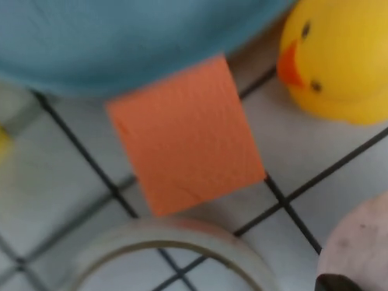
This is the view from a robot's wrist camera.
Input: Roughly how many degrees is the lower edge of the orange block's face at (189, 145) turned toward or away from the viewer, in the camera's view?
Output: 7 degrees away
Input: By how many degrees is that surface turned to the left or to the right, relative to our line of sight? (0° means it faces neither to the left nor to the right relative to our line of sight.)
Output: 1 degree left
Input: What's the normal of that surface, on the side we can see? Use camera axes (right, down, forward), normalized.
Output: (-0.01, 0.12, -0.99)
